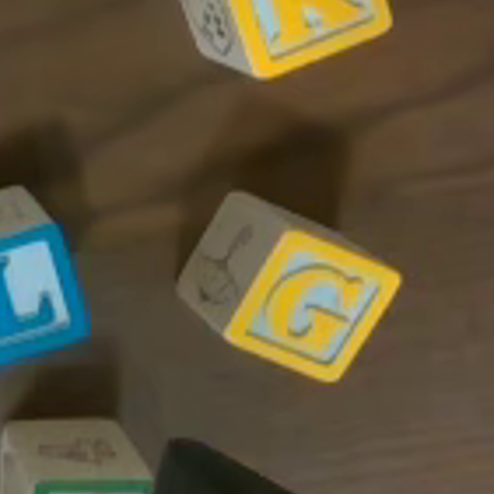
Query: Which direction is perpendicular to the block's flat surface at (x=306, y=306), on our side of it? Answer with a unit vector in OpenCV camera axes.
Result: (0.37, 0.31, -0.87)
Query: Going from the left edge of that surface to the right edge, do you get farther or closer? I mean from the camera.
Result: Farther
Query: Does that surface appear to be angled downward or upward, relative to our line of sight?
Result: Down
